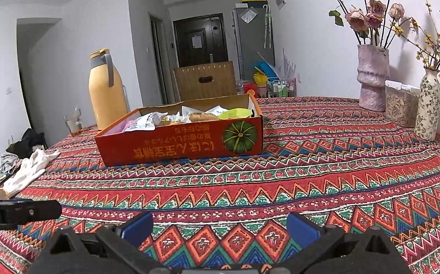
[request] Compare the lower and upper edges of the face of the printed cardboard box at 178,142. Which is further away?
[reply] Lower.
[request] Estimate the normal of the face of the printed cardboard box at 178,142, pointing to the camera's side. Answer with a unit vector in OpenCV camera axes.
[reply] x=-0.05, y=0.41, z=-0.91
